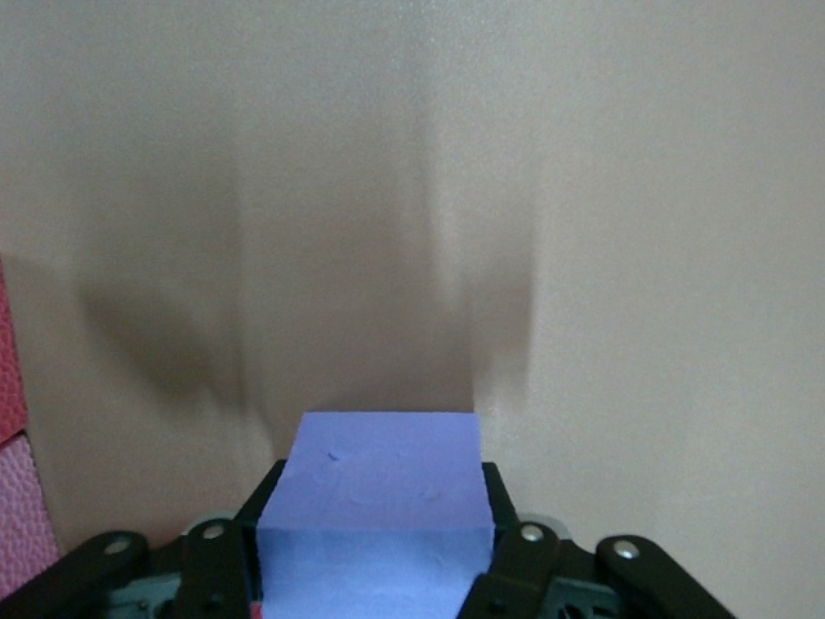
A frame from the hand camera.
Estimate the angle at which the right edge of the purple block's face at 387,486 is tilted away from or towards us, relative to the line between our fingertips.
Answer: 3 deg away from us
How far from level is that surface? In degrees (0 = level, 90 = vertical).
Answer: 86 deg
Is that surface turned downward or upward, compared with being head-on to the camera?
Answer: Upward
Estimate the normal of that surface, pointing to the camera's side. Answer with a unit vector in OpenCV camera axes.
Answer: [0.03, -0.95, -0.30]
